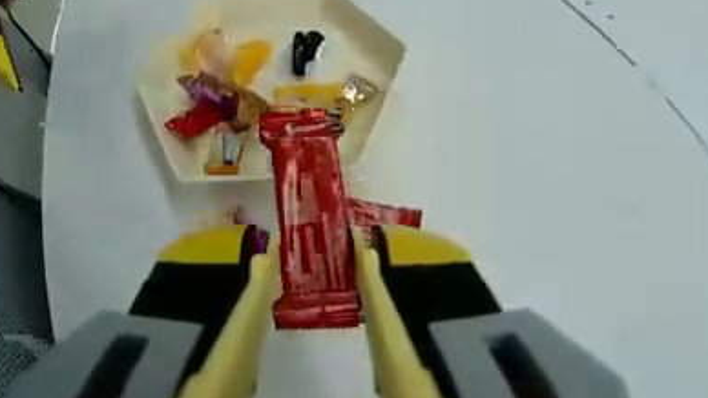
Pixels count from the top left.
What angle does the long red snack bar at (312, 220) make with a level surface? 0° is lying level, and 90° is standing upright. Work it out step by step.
Ends: upper (302, 107); lower (322, 331)
Axis, lower to upper (right, down, forward): [-0.14, -0.90, 0.41]
Up: [0.03, -0.39, -0.92]
Result: 1 degree
